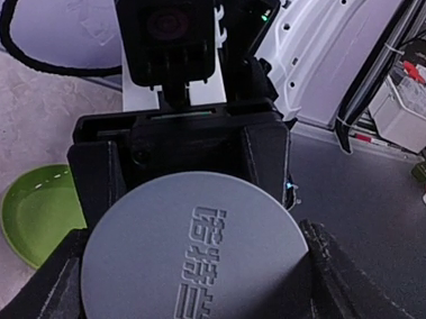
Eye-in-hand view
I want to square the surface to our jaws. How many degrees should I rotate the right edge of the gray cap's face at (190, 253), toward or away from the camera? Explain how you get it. Normal (right, down, forward): (0.09, -0.14, -0.99)
Line between the fingertips: (1.00, -0.03, 0.05)
Result: turn it toward the camera by 3 deg
